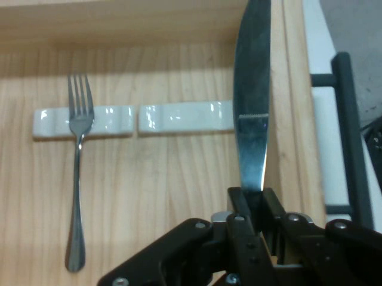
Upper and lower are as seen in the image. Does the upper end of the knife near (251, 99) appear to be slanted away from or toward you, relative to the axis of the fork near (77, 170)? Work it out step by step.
Ends: upper (249, 0); lower (252, 191)
Axis, lower to upper (right, down, forward): (-0.04, -0.99, -0.14)
Other ends: upper (80, 74); lower (74, 271)
Other axis, lower to upper: (-0.02, -0.98, 0.17)
Result: toward
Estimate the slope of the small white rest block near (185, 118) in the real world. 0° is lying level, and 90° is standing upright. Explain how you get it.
Ends: left (138, 121); right (232, 115)
Axis, right to left (right, down, forward): (-1.00, 0.06, 0.06)
Up: (-0.07, -0.24, -0.97)
Result: 0 degrees
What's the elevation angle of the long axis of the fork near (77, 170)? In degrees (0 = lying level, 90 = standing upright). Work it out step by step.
Ends: upper (80, 74); lower (74, 271)
Axis, lower to upper (right, down, forward): (-0.02, -0.98, 0.17)
Up: (-0.07, -0.24, -0.97)
Result: 4 degrees
